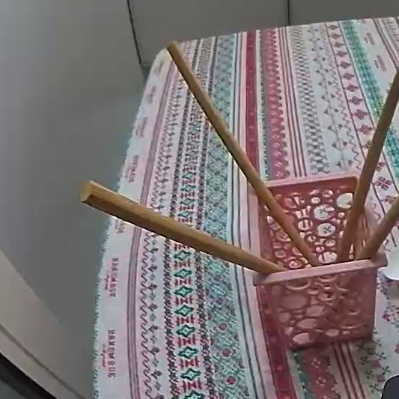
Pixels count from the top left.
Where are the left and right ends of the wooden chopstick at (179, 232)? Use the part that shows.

(80, 189) and (281, 271)

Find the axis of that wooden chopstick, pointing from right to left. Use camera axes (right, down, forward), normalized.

x=-0.64, y=-0.31, z=-0.70

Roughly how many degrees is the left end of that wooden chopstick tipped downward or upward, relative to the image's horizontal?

22° up

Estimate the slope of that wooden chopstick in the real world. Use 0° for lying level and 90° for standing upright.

58°

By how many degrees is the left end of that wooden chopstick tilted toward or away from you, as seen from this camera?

47° toward

